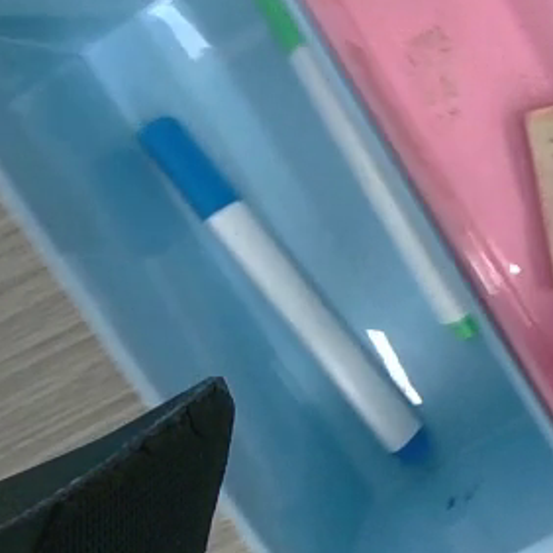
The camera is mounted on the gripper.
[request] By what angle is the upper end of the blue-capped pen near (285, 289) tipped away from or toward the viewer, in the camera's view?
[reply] Toward the viewer by 3°
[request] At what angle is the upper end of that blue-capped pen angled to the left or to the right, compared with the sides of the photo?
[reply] To the left by 39°
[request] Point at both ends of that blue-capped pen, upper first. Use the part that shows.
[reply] (150, 123) and (410, 442)
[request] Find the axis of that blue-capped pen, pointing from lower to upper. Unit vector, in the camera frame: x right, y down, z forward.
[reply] x=-0.62, y=-0.78, z=-0.03
